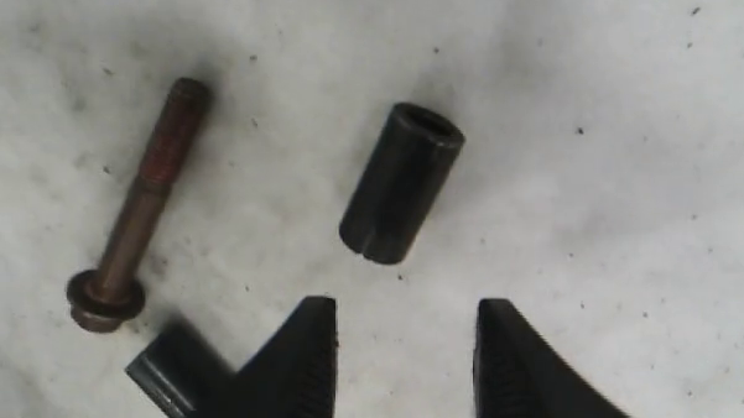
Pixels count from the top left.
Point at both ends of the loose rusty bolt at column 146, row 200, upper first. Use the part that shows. column 196, row 79 and column 90, row 331
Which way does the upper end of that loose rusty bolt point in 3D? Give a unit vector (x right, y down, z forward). x=0.45, y=-0.81, z=-0.38
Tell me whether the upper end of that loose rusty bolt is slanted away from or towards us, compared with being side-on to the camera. towards us
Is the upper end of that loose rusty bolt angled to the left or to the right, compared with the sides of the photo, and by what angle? to the right by 23 degrees
